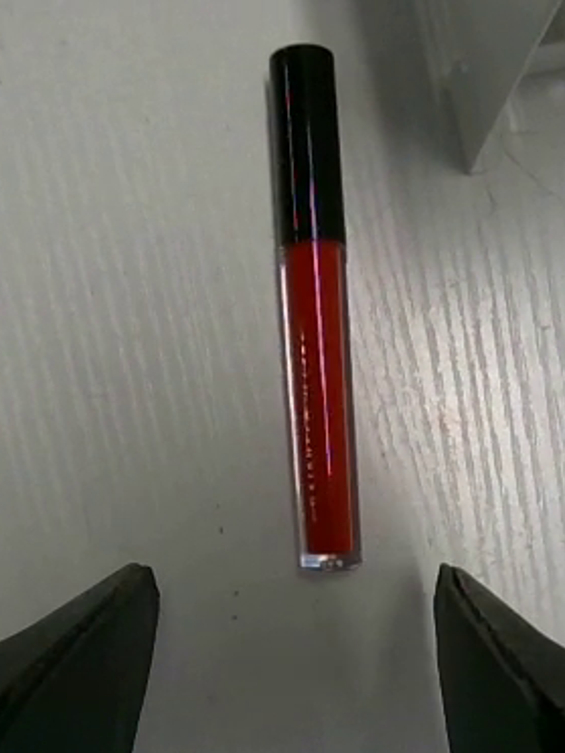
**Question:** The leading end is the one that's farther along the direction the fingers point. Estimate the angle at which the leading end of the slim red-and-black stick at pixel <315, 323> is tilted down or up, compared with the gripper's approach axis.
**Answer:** up by 44°

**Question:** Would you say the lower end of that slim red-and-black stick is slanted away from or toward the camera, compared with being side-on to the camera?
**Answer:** toward the camera

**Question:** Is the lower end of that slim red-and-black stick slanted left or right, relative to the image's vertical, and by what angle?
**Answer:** right by 3°

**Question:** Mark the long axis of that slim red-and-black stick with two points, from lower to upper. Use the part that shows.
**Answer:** <329, 570> and <300, 45>

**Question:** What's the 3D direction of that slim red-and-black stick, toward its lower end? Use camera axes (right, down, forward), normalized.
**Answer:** x=0.06, y=1.00, z=-0.08

